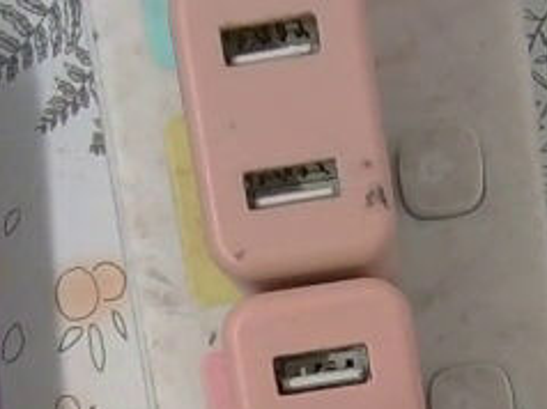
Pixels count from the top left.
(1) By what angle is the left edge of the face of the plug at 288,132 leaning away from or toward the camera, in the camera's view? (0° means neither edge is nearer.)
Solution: 6 deg away.
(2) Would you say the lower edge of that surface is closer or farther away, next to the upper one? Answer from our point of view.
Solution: Closer.
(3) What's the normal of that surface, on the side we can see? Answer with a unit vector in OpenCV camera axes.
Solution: x=-0.12, y=-0.24, z=-0.96
